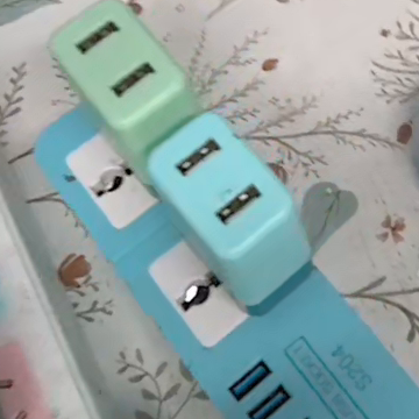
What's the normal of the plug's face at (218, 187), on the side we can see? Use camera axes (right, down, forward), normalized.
[-0.23, -0.42, -0.88]
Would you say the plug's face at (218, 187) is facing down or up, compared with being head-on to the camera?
up
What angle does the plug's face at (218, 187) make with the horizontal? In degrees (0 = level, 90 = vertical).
0 degrees
